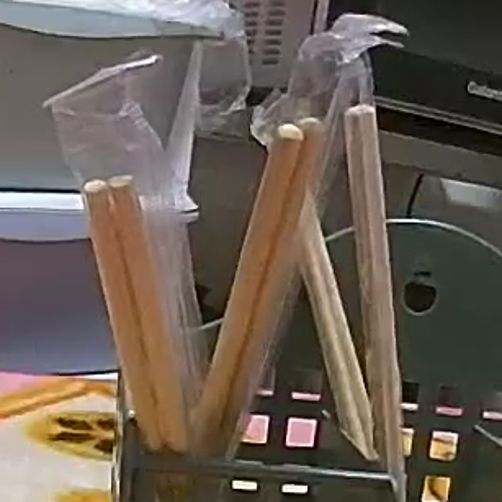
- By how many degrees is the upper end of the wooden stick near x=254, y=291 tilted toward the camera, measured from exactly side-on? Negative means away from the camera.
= 27
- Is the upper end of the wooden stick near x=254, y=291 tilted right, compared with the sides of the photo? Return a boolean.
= True
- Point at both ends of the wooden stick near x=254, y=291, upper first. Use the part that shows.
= x=298, y=125 and x=211, y=457
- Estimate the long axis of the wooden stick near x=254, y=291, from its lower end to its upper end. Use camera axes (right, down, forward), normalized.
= (0.23, -0.88, -0.41)
